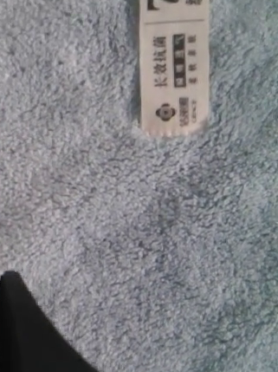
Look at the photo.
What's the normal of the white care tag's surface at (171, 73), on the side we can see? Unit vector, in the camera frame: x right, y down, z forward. (0.17, 0.01, -0.99)
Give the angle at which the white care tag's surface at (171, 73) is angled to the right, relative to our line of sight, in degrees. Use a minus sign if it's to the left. 13
